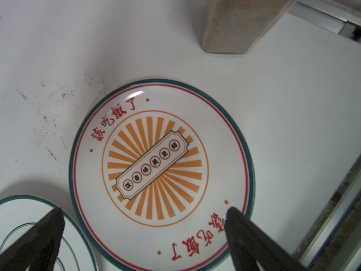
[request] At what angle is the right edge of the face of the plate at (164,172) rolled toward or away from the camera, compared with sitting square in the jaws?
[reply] Toward the camera by 12°.
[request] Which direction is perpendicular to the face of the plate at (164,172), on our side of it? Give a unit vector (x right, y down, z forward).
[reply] (0.01, 0.03, -1.00)
